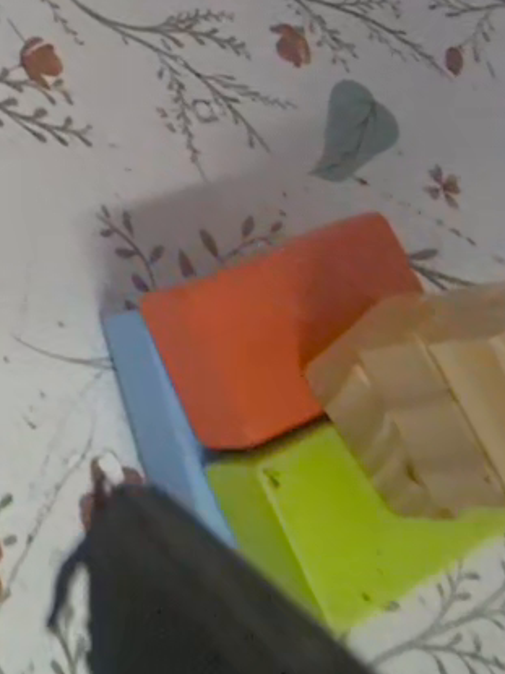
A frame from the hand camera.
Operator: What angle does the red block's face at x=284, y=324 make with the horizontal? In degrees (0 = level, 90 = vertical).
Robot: 0°
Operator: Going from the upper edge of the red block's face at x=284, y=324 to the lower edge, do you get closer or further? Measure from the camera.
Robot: closer
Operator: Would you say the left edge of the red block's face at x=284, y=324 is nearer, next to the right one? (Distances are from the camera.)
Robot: yep
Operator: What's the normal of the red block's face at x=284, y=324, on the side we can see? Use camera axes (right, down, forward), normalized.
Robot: [0.65, -0.16, -0.74]
